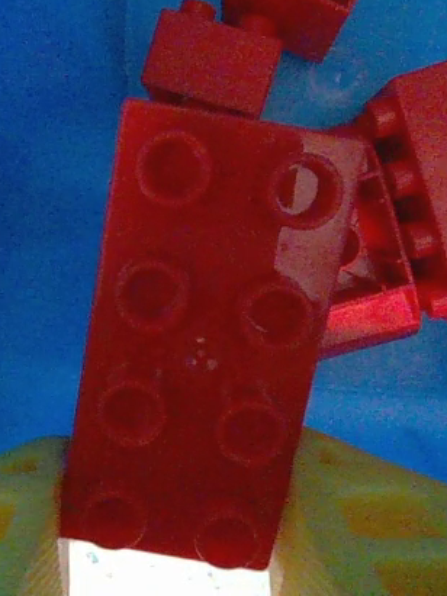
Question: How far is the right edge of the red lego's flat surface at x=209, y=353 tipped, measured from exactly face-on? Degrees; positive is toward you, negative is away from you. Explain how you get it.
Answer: Normal (right, down, forward): (0.08, 0.22, -0.97)
Result: -3

